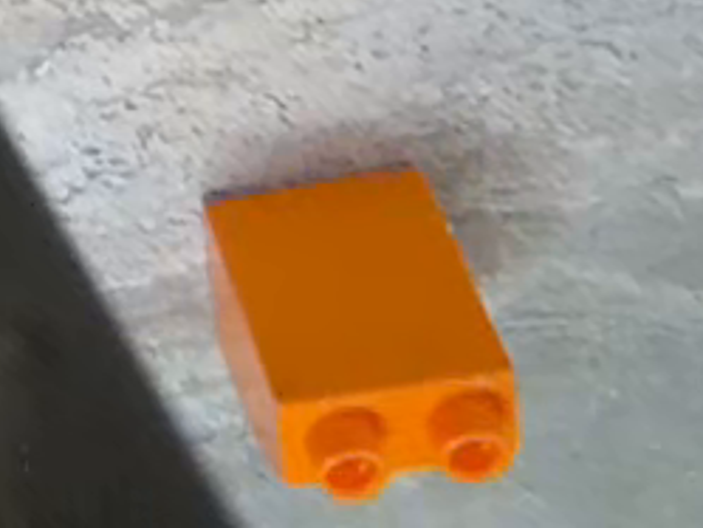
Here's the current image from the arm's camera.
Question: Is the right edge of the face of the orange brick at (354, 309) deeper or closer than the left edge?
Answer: deeper

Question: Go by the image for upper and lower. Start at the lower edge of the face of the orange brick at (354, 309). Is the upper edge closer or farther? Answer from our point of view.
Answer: farther

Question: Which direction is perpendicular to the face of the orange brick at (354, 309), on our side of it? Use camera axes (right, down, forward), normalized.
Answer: (0.12, -0.51, -0.85)

